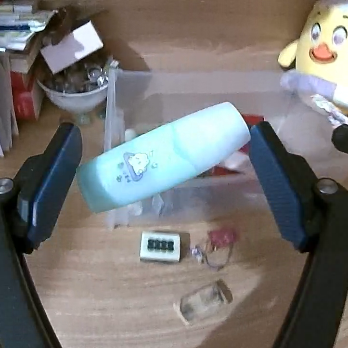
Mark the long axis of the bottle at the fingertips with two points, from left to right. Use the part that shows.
(81, 193) and (243, 118)
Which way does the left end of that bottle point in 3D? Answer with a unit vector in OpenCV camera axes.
[-0.90, 0.44, -0.06]
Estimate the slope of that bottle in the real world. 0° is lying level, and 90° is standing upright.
18°
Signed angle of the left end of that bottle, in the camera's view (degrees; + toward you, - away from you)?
3
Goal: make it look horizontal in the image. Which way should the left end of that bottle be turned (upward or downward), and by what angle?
turn it 25° up
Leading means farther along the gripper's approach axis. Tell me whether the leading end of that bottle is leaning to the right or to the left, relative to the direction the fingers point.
right
